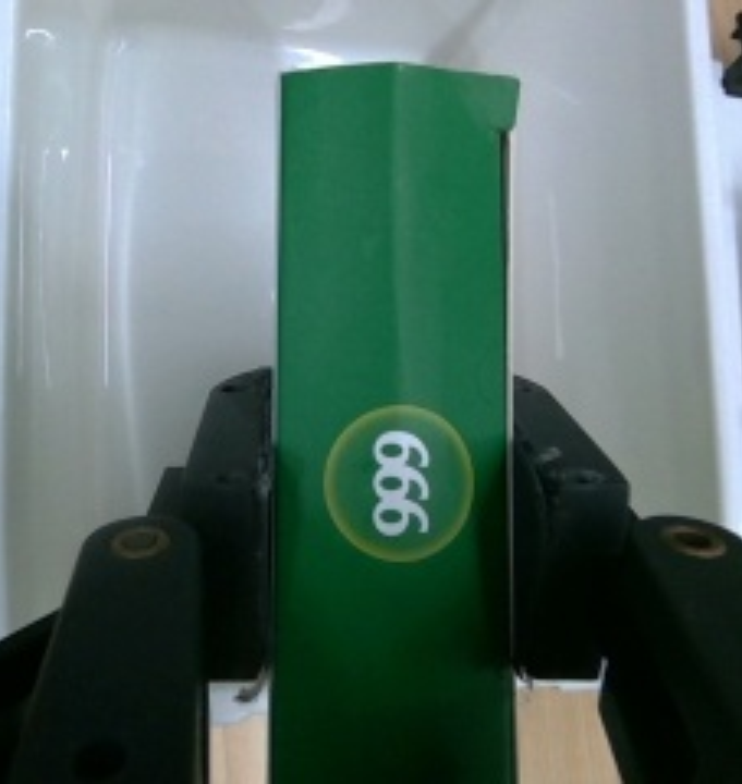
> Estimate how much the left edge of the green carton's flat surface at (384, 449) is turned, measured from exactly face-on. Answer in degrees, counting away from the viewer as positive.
-4
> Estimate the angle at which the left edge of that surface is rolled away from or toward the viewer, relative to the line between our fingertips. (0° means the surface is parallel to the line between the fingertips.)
2° away from the viewer
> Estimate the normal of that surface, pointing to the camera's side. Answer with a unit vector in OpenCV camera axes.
x=0.04, y=-0.07, z=-1.00
